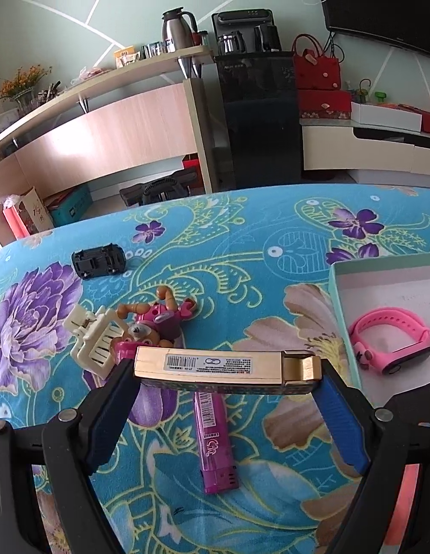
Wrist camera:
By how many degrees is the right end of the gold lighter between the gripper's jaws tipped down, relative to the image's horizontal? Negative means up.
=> 3
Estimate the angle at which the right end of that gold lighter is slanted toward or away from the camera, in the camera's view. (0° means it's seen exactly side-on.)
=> 3 degrees toward the camera
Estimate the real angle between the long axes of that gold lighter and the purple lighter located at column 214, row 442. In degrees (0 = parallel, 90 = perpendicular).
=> 77 degrees
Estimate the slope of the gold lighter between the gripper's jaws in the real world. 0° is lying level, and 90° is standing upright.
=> 7 degrees
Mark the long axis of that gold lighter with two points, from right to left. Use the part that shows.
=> column 321, row 374 and column 134, row 364
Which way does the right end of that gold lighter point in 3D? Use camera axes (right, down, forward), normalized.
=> x=0.99, y=0.03, z=-0.11
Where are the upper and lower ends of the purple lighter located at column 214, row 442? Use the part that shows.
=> column 207, row 390 and column 222, row 492
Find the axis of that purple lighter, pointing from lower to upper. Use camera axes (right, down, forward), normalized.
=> x=-0.12, y=-0.65, z=0.75
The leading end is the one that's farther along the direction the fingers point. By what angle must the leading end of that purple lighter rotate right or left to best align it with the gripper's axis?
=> turn it 10 degrees right
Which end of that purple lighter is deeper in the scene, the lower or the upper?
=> the upper end
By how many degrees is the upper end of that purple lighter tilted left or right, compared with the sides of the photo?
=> 8 degrees left
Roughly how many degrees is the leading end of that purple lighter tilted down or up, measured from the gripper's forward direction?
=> 30 degrees up
